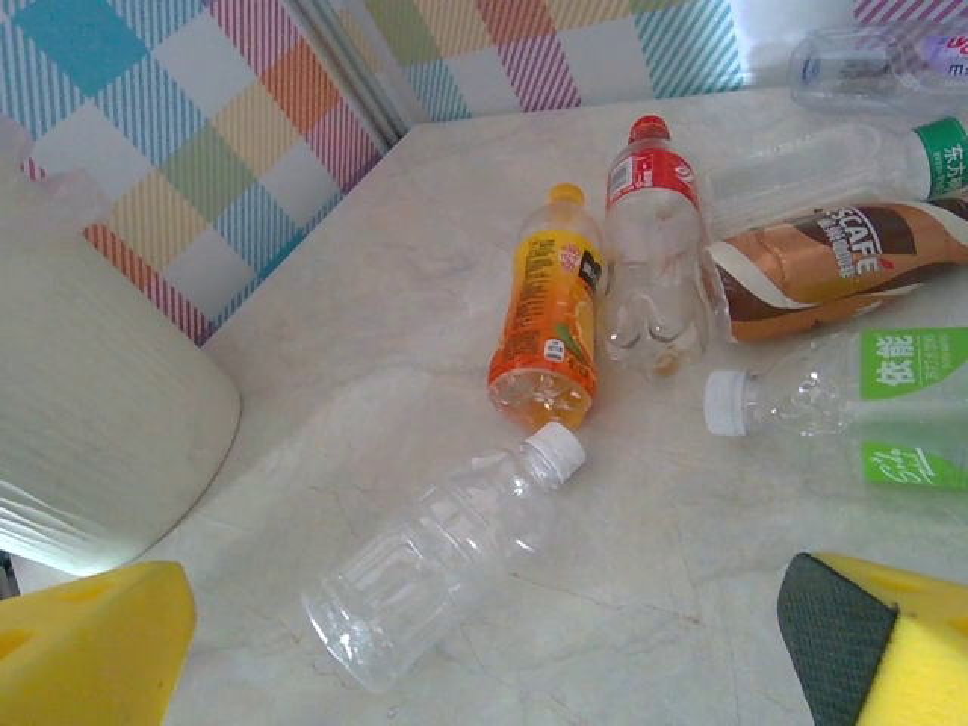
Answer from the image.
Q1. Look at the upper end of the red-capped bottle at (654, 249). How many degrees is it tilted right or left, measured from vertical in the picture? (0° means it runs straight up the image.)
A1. 4° left.

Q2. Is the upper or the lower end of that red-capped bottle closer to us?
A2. The lower end.

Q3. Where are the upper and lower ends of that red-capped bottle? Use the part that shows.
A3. (644, 117) and (663, 374)

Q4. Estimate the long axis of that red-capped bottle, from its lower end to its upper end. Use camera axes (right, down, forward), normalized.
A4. [0.11, -0.82, 0.56]

